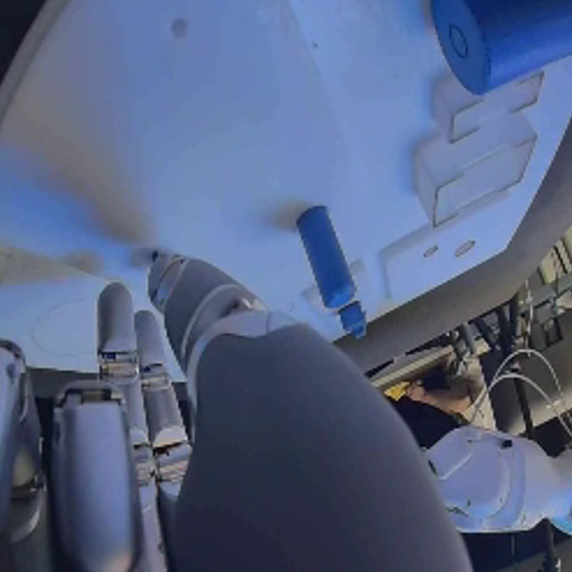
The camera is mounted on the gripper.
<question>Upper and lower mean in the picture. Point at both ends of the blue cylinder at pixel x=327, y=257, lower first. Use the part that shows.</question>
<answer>x=344, y=305 and x=308, y=210</answer>
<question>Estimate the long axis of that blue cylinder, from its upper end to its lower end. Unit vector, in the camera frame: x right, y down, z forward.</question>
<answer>x=0.33, y=0.84, z=-0.44</answer>
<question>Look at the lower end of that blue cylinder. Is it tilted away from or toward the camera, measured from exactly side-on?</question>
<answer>toward</answer>
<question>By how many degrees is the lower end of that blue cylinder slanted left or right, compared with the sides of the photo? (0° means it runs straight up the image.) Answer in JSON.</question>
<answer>{"direction": "right", "degrees": 21}</answer>
